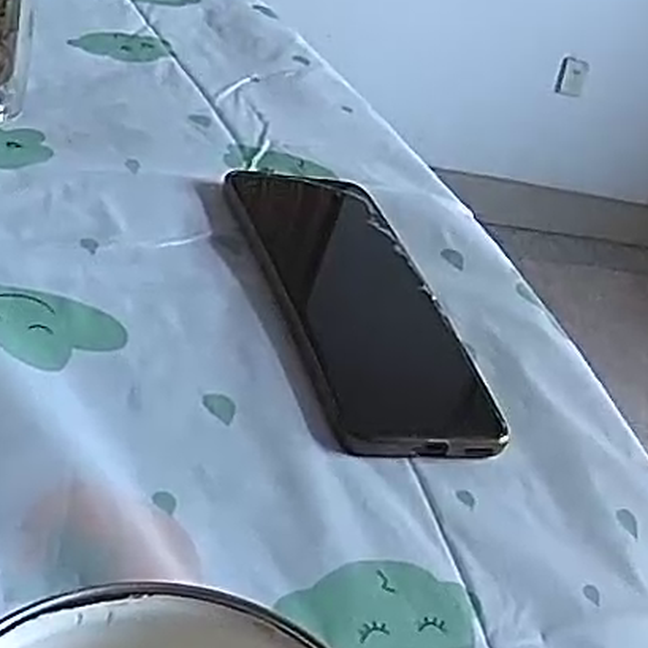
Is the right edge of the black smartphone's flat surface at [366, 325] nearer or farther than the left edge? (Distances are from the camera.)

Farther

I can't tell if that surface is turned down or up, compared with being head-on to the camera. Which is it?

Up

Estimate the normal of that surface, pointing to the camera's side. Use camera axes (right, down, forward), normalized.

(0.34, -0.77, -0.53)

